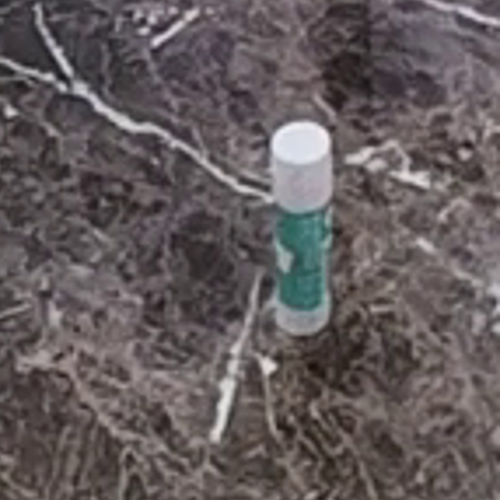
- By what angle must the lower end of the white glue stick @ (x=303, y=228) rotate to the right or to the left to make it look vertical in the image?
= Turn it 1° to the left.
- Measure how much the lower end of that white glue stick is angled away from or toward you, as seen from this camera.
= 42° away from me.
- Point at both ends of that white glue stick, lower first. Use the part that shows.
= (x=303, y=334) and (x=299, y=123)
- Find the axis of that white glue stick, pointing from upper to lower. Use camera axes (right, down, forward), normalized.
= x=0.05, y=0.74, z=0.67
